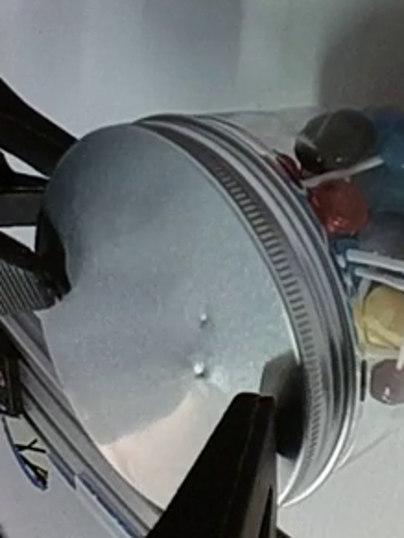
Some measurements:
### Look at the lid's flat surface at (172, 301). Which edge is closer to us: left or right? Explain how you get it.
Normal (right, down, forward): (-0.70, 0.21, -0.68)
Result: Right

